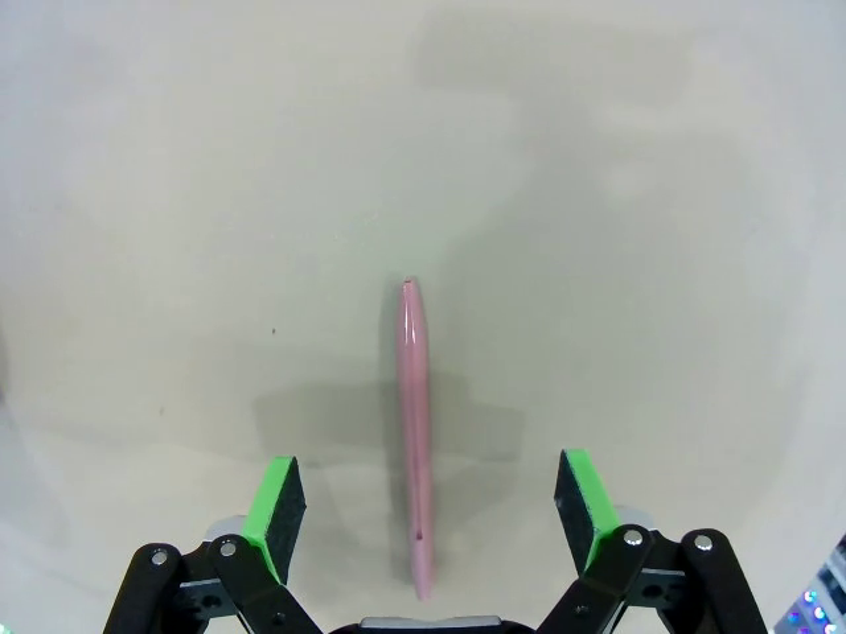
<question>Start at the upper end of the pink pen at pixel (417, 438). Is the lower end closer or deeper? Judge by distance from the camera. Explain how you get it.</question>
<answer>Ends: lower (425, 597); upper (410, 279)
Axis, upper to lower (right, down, forward): (0.03, 0.94, 0.35)
Result: deeper</answer>
